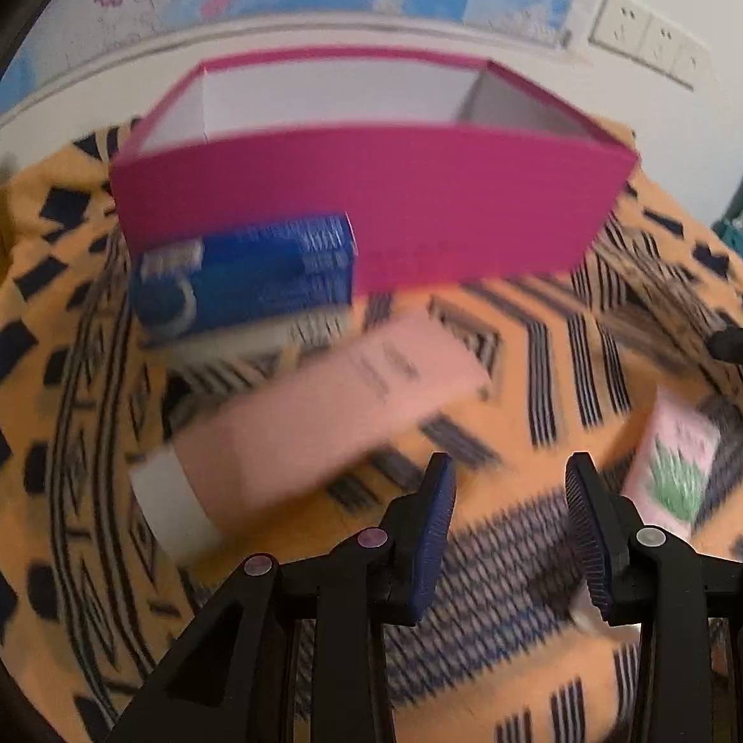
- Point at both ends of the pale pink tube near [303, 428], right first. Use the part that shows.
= [466, 334] and [149, 526]
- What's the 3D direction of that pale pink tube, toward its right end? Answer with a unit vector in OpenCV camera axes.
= [0.78, -0.42, 0.46]
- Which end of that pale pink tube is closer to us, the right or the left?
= the left end
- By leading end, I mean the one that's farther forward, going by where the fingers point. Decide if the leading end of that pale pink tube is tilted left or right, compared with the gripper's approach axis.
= right
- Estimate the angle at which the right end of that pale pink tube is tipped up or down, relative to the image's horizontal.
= 31° up
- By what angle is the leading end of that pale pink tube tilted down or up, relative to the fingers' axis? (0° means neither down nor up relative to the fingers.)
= 15° up
